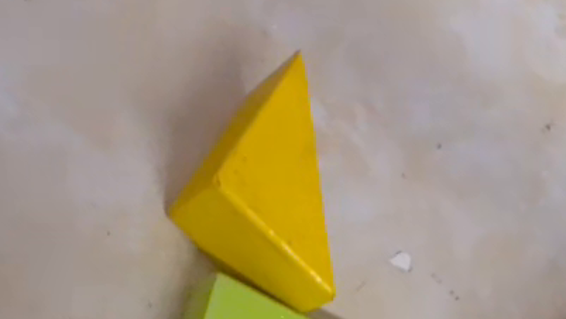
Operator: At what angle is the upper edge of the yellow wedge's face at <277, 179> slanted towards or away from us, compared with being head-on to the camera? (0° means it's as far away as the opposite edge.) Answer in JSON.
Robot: {"direction": "away", "degrees": 19}
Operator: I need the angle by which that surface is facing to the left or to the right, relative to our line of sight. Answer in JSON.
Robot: {"direction": "right", "degrees": 32}
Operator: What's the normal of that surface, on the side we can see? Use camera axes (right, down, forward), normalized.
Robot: x=0.51, y=-0.29, z=-0.81
